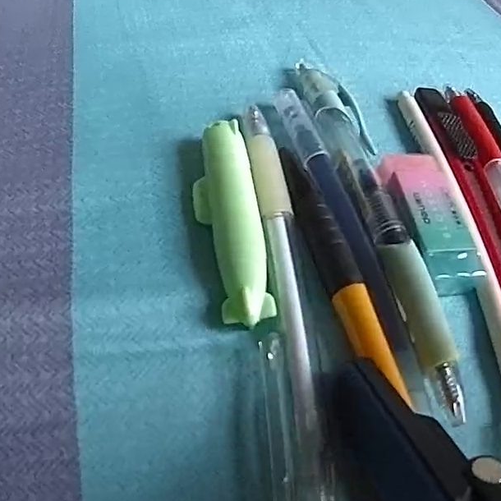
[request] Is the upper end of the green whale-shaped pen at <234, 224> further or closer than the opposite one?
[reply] Further.
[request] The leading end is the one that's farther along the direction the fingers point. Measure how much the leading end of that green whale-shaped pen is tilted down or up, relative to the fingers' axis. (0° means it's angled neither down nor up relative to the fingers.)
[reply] 41° up.
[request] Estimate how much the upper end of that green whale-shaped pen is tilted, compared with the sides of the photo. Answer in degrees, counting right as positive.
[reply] -10
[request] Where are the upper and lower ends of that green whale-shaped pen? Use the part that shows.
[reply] <215, 120> and <251, 329>
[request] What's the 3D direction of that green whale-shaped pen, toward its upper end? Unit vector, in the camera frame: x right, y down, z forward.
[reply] x=-0.15, y=-0.86, z=0.49
